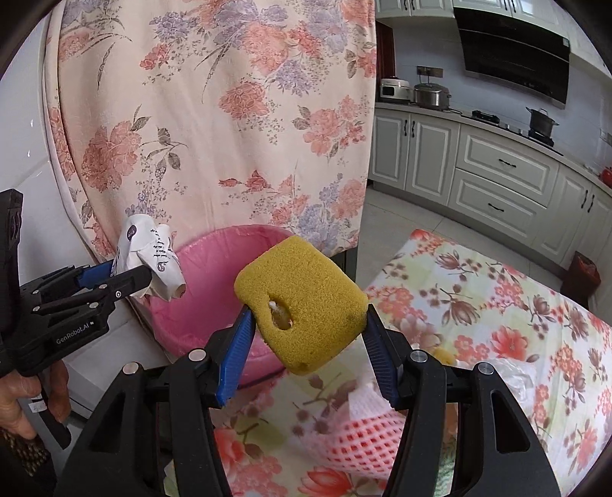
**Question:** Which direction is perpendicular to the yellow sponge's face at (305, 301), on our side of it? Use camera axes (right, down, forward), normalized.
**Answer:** [-0.06, -0.45, -0.89]

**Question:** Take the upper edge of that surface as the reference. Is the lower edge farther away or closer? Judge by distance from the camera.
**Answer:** closer

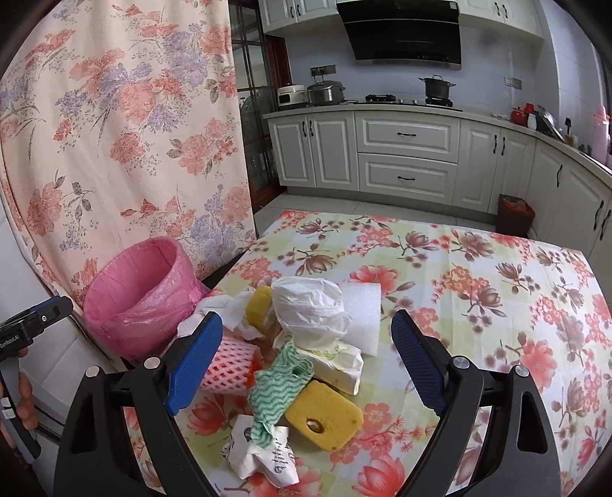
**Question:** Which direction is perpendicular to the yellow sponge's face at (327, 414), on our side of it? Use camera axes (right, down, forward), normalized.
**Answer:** [-0.03, -0.71, -0.70]

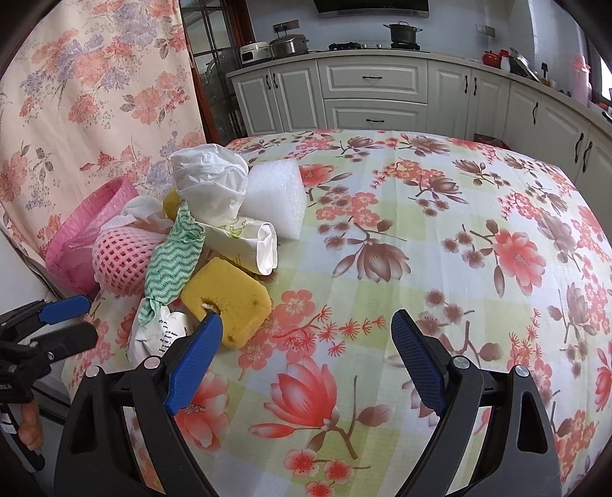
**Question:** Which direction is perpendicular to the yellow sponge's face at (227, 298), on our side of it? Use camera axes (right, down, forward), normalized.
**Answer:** [-0.03, -0.59, -0.81]

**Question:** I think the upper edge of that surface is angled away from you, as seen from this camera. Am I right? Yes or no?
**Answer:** yes

